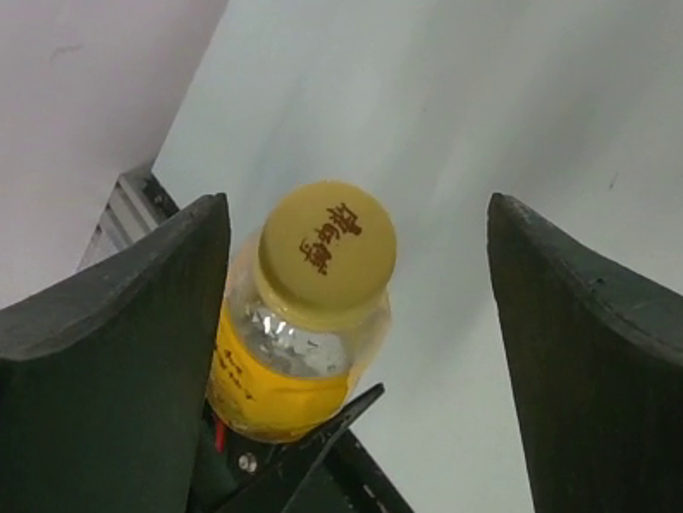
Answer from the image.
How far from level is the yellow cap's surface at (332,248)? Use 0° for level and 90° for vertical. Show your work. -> Normal (right, down, forward): (0.11, -0.10, -0.99)
Up: (-0.71, -0.11, -0.70)
Result: 52°
